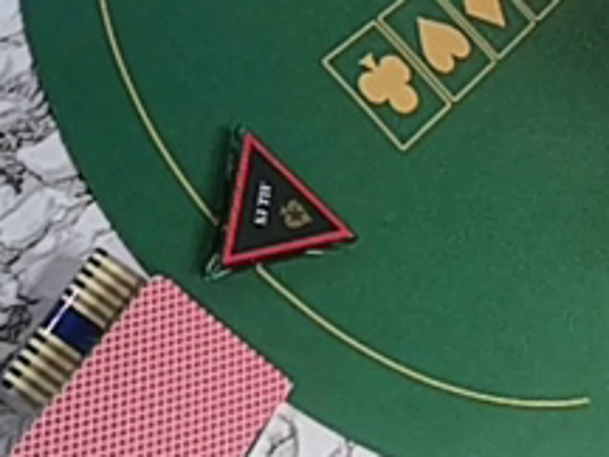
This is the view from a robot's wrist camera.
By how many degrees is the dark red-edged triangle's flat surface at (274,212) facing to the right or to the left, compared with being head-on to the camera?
To the right by 23°.
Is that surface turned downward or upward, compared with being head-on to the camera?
Upward.
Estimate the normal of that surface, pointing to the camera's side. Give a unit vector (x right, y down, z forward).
[0.39, -0.34, -0.85]
